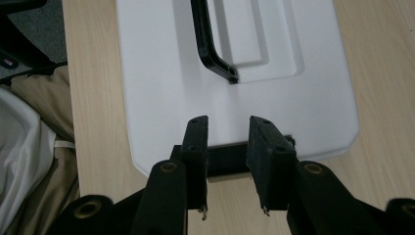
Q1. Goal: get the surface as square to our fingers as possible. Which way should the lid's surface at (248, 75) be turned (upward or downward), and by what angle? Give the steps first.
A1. Normal (right, down, forward): [0.01, -0.16, -0.99]
Fingers: [-0.01, -0.31, 0.95]
Result: turn it 27° downward

